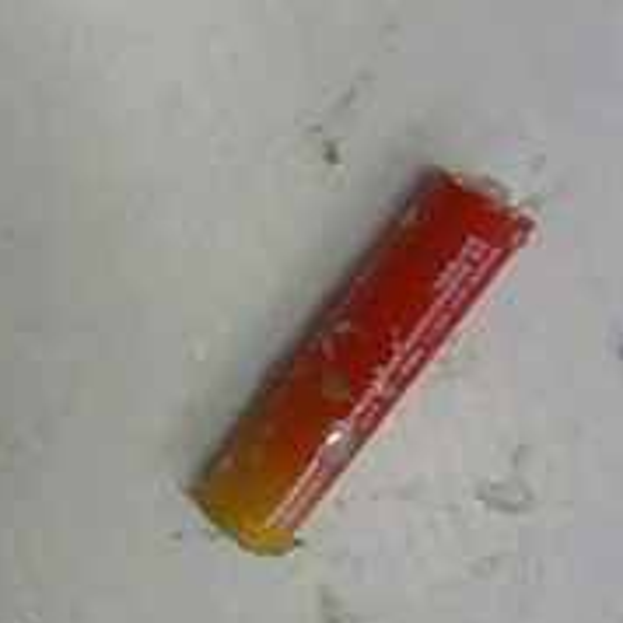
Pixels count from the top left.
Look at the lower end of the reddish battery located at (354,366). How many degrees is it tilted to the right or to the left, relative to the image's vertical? 37° left
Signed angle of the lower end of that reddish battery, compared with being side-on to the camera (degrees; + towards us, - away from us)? -9
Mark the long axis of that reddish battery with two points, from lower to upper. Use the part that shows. (226,534) and (490,187)
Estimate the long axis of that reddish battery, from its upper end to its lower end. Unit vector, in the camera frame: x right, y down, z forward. (-0.56, 0.82, 0.14)
